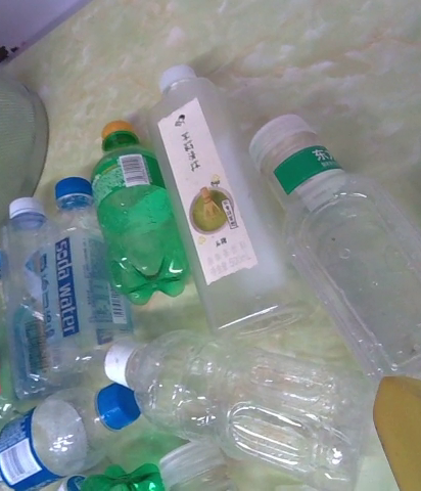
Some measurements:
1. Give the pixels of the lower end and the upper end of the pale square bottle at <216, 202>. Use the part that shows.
<259, 333> and <172, 67>
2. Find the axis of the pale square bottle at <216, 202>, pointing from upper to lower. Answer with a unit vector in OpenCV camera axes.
x=0.27, y=0.89, z=-0.36
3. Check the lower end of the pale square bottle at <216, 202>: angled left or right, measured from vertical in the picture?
right
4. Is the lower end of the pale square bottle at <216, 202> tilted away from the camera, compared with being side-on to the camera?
no
